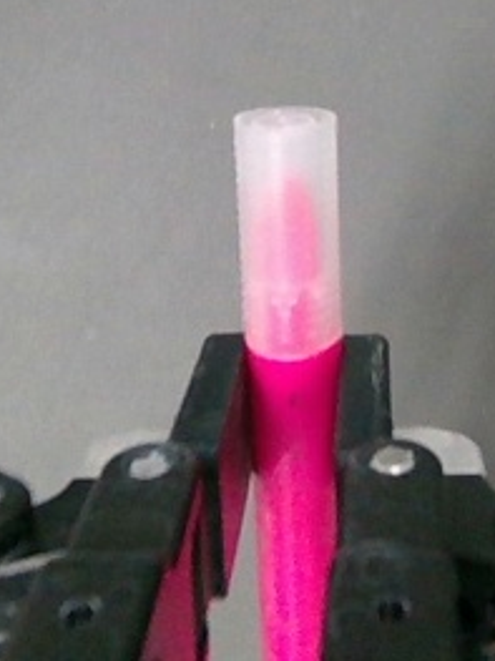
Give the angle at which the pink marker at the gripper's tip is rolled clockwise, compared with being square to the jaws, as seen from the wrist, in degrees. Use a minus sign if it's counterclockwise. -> 0
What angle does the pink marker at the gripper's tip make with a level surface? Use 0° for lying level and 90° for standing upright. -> 19 deg
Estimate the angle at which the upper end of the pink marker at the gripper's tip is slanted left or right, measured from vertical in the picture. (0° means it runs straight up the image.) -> 1 deg left
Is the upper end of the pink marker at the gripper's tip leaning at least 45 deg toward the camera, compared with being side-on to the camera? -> no
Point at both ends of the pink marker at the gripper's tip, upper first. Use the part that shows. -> (285, 108) and (298, 660)
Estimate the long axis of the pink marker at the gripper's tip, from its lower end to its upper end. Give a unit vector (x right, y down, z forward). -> (-0.04, -0.92, -0.39)
